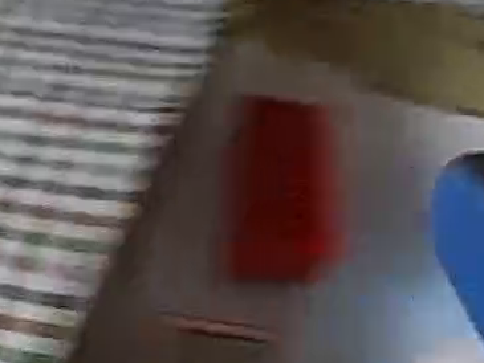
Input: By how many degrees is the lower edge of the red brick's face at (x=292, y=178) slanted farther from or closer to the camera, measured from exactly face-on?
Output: 40° closer to the camera
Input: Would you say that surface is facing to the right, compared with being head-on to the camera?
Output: yes
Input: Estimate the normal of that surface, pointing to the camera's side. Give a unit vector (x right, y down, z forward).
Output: x=0.17, y=-0.63, z=-0.76
